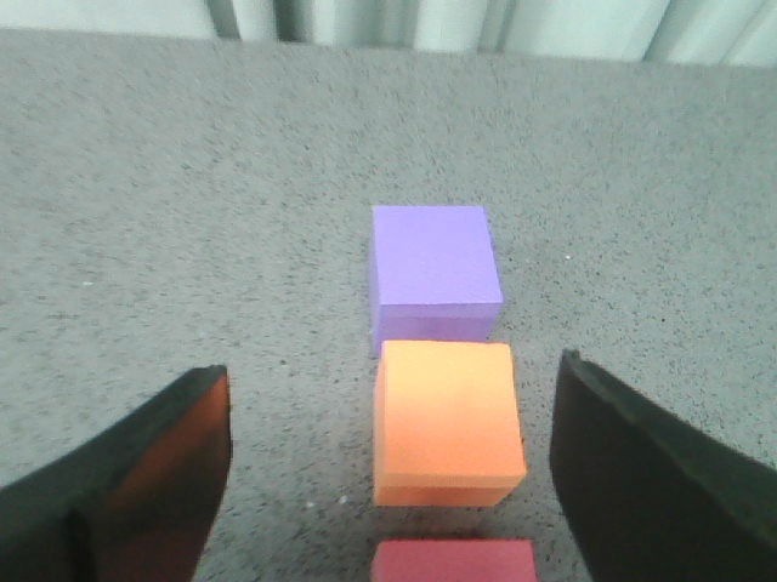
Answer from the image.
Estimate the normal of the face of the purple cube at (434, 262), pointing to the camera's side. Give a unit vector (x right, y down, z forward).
x=0.08, y=-0.52, z=-0.85

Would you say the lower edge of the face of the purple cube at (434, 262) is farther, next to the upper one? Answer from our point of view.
no

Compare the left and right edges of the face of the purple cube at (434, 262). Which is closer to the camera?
the left edge

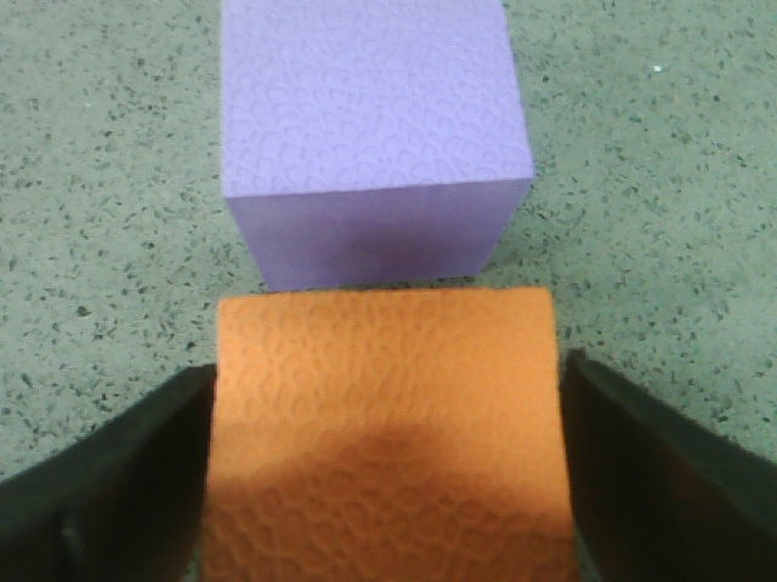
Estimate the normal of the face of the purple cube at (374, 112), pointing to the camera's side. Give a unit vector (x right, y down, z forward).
x=0.03, y=-0.31, z=-0.95

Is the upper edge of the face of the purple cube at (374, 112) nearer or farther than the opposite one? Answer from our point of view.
farther

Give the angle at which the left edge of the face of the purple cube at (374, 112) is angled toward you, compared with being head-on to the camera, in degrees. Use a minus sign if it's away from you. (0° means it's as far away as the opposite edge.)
1

